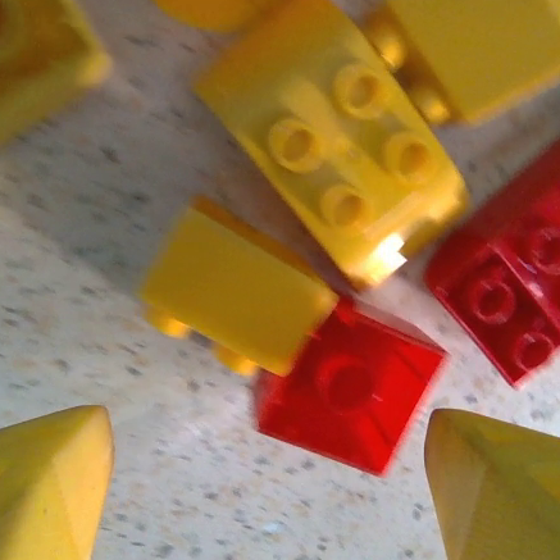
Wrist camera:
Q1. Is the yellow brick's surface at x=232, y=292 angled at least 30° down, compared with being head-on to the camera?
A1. No.

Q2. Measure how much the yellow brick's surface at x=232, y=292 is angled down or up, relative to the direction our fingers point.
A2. Up by 16°.

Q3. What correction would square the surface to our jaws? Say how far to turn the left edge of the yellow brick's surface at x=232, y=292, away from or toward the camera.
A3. Turn it away from the camera by 6°.

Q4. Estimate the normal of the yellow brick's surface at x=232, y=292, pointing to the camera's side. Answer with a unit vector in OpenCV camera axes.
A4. (0.12, 0.25, -0.96)

